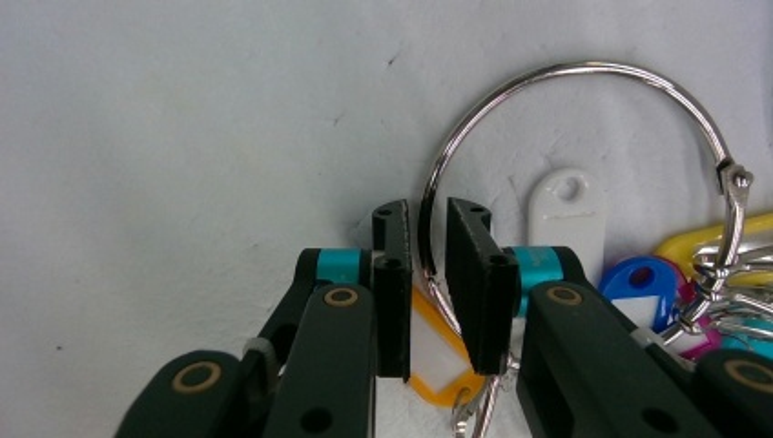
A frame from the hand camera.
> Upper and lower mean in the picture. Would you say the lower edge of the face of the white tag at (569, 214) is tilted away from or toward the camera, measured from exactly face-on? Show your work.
Normal (right, down, forward): [0.07, 0.23, -0.97]
Result: Away
